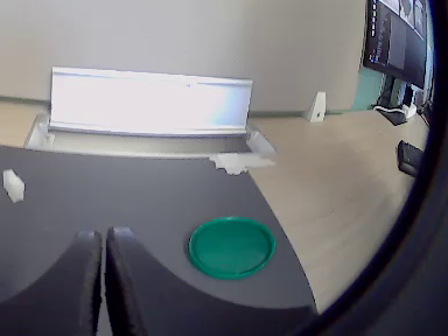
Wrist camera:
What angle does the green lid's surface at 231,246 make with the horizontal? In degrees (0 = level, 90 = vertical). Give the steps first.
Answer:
Normal (right, down, forward): x=0.21, y=-0.82, z=-0.53
Up: x=0.21, y=-0.84, z=-0.49
Result: 2 deg
